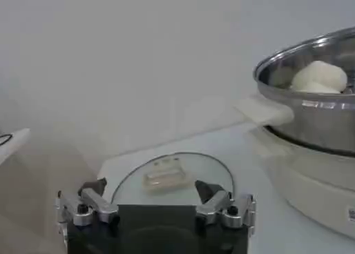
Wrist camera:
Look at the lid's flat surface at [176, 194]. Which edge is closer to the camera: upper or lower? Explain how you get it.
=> Normal (right, down, forward): x=-0.26, y=-0.86, z=-0.43
Result: lower
